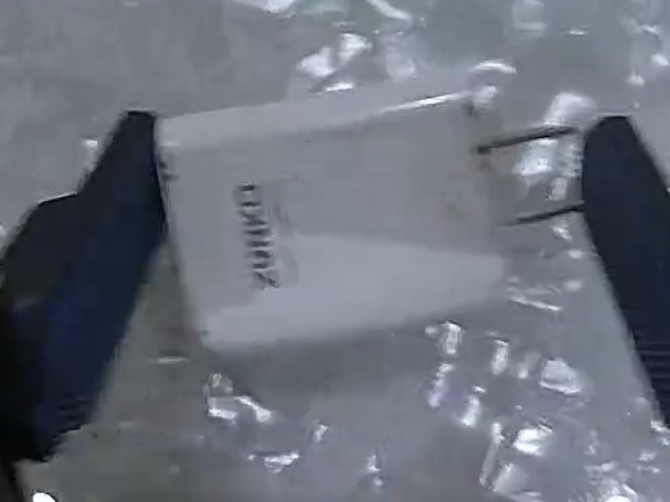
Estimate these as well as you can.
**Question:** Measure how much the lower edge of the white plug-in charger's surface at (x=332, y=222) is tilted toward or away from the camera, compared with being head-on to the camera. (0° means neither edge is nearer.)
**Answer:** Away by 4°

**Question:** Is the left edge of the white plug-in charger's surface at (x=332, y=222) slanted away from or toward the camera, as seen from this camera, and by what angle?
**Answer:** Toward by 1°

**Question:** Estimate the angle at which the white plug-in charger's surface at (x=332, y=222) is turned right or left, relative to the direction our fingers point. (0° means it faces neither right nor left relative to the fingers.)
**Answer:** Right by 5°

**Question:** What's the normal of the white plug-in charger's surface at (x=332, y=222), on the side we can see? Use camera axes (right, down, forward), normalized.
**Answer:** [0.02, 0.11, -0.99]

